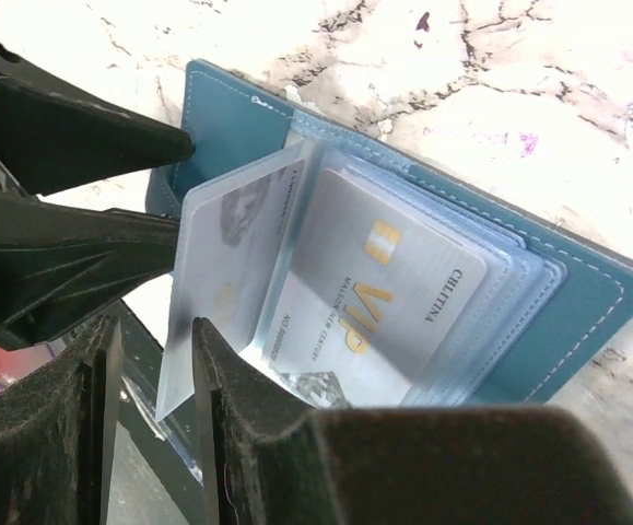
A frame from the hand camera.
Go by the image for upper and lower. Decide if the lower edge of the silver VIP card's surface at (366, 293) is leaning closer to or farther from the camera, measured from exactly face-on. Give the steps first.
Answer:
Normal (right, down, forward): x=-0.62, y=0.27, z=-0.74
Result: Farther.
